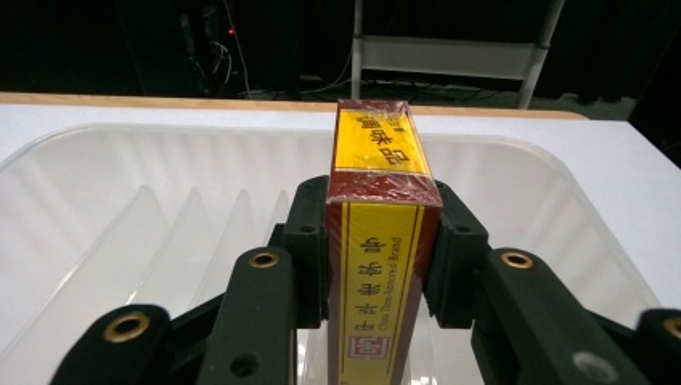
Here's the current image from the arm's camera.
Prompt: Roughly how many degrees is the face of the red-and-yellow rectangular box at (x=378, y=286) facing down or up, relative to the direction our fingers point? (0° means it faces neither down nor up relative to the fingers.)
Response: Down by 13 degrees

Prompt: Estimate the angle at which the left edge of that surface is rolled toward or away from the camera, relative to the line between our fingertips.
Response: 0 degrees

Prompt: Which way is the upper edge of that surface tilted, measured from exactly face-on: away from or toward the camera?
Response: Toward

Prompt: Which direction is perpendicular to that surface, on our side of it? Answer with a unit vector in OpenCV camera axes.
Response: [0.01, 0.52, -0.86]

